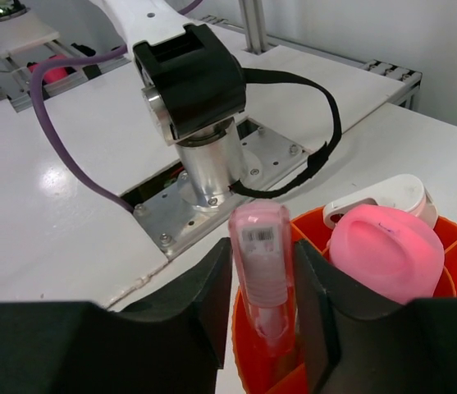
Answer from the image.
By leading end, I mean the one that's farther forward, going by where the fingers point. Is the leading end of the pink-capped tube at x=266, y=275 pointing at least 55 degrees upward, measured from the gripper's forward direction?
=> Yes
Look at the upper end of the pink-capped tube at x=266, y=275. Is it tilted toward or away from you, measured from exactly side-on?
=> Toward me
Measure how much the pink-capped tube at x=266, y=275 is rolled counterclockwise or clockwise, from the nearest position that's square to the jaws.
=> 6 degrees counterclockwise
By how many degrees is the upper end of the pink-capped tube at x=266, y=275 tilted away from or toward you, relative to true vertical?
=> 19 degrees away from me
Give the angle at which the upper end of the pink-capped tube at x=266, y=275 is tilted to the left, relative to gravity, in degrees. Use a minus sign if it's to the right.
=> -8
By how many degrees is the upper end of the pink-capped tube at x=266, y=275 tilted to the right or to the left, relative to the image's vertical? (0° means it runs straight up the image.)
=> 8 degrees to the left
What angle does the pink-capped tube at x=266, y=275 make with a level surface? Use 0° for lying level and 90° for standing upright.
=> 70 degrees
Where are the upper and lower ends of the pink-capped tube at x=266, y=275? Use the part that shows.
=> x=256, y=200 and x=277, y=356
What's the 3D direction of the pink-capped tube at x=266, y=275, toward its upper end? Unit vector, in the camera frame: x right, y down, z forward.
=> (-0.16, -0.89, -0.43)
